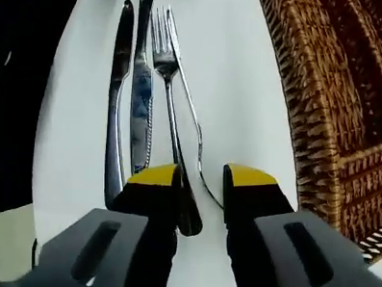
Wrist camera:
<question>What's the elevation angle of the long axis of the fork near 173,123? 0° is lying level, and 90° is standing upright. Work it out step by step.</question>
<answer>Ends: upper 158,9; lower 195,235
Axis, lower to upper (right, down, forward): x=-0.18, y=-0.98, z=0.12
Up: x=-0.06, y=-0.10, z=-0.99
Result: 0°.</answer>
